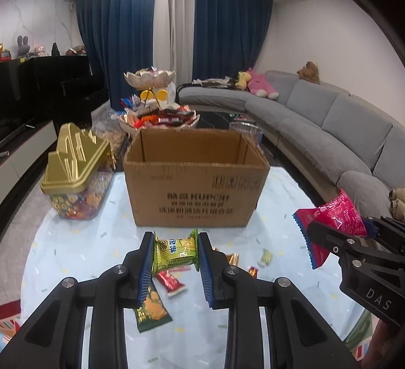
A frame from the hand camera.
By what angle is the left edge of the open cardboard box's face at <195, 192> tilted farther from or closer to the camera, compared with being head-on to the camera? Closer by 4 deg
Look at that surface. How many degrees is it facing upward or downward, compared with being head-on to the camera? Down by 42 deg
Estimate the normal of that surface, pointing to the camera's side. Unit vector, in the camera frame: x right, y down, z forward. x=0.08, y=0.64, z=-0.77
